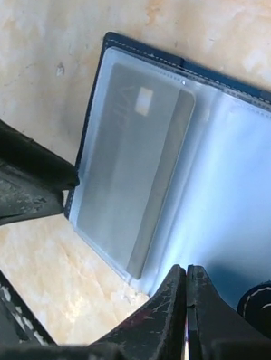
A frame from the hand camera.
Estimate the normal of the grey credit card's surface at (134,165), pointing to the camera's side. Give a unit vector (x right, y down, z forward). x=-0.76, y=-0.01, z=-0.65
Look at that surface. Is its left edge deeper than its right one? yes
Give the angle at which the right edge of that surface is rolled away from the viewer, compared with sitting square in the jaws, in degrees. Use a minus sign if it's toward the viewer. -41
